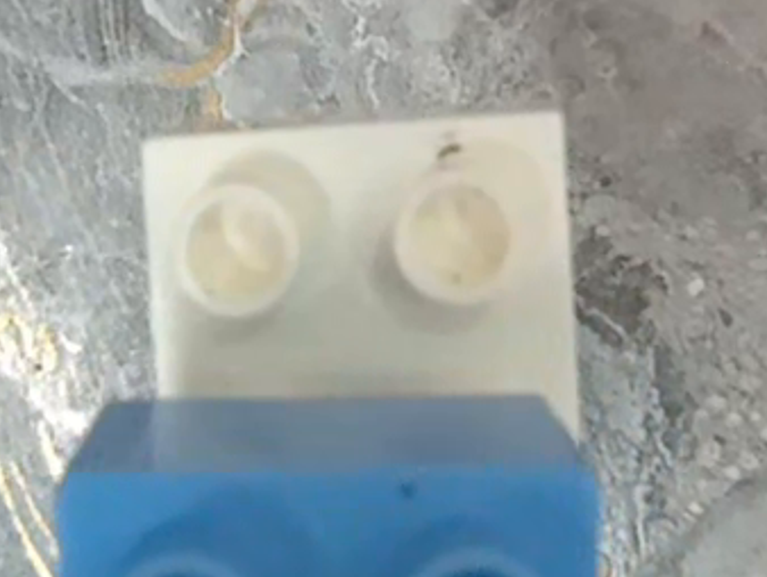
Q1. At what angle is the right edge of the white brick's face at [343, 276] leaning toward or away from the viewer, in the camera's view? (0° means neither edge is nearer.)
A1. away from the viewer by 3 deg

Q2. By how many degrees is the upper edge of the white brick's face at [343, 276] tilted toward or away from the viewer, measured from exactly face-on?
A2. toward the viewer by 2 deg

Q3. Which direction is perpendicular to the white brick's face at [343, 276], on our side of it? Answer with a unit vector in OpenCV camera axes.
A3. [0.08, 0.04, -1.00]

